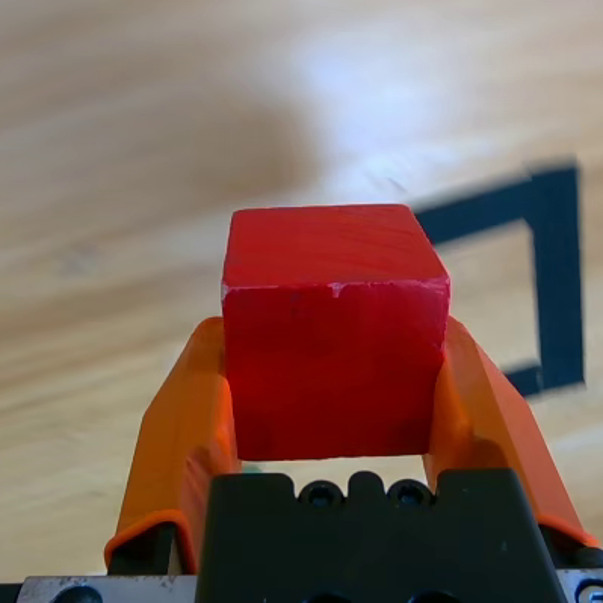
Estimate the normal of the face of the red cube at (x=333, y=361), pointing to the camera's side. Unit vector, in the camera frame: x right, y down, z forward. (0.04, 0.47, -0.88)
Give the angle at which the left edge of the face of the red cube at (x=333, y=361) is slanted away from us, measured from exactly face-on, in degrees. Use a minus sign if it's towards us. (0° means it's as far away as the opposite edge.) -6
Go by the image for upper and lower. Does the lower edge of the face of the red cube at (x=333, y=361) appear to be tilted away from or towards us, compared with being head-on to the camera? away
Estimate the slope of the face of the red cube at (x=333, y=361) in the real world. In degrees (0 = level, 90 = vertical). 6°
